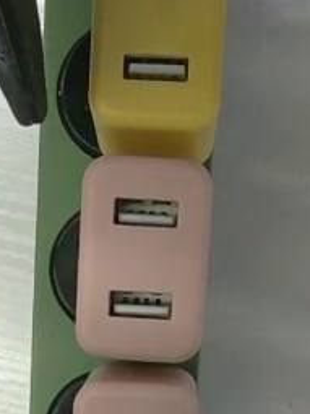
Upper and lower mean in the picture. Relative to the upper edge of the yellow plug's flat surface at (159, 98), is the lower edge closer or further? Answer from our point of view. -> Closer
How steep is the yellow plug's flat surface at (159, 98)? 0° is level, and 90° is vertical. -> 0°
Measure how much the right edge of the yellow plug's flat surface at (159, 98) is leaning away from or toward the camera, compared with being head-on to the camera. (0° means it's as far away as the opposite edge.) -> Away from the camera by 1°
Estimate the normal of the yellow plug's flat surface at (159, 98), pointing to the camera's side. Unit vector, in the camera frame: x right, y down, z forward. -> (0.00, -0.13, -0.99)
